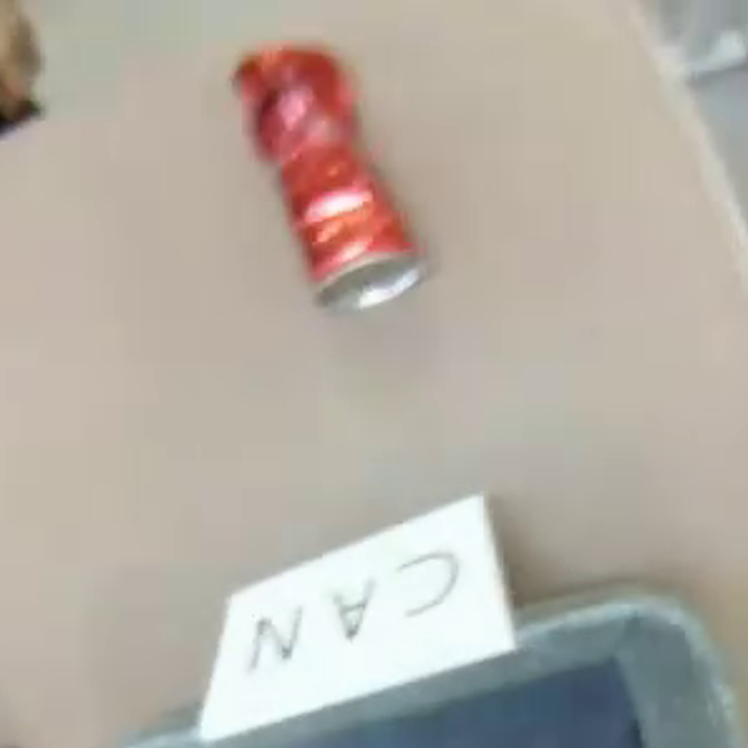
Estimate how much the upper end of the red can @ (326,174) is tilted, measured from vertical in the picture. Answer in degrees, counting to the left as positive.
19

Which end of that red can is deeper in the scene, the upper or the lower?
Upper.

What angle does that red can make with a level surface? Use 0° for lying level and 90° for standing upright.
1 deg.

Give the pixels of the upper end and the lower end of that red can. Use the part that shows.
(280,44) and (370,306)

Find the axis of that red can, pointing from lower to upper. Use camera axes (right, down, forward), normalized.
(-0.29, -0.93, 0.24)

